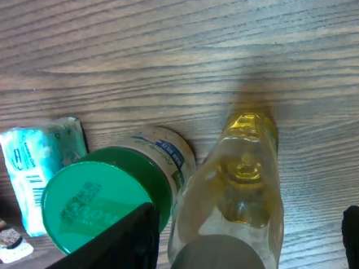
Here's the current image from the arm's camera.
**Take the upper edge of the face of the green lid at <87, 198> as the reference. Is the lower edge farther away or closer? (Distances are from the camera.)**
farther away

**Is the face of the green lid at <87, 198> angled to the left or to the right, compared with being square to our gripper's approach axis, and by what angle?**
to the left by 1 degree

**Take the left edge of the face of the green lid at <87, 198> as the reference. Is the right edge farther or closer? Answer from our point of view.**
closer

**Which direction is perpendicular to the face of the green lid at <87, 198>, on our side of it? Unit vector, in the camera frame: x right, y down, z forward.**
[-0.30, 0.25, -0.92]

